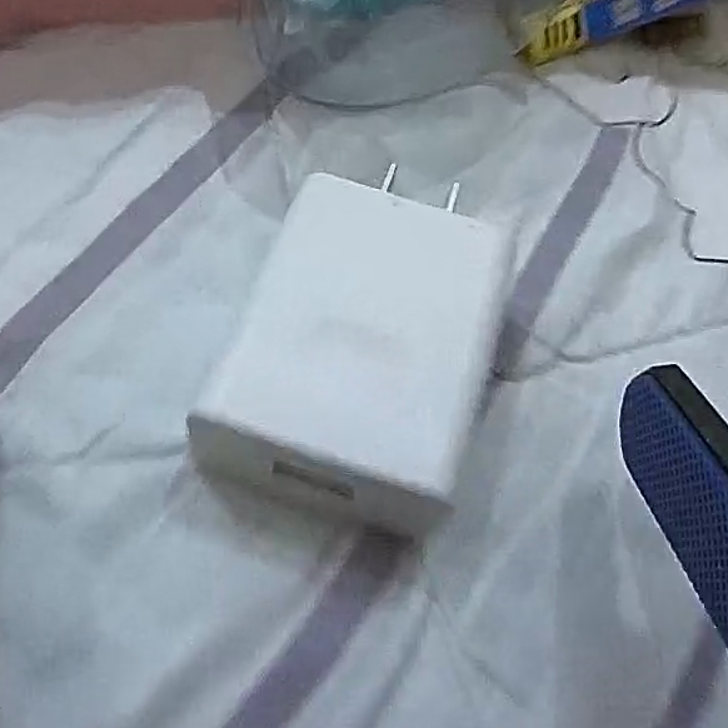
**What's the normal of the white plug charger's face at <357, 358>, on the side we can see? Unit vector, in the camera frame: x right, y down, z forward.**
x=0.14, y=-0.45, z=-0.88

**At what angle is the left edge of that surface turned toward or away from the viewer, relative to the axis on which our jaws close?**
Toward by 3°

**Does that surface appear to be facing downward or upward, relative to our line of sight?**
Up

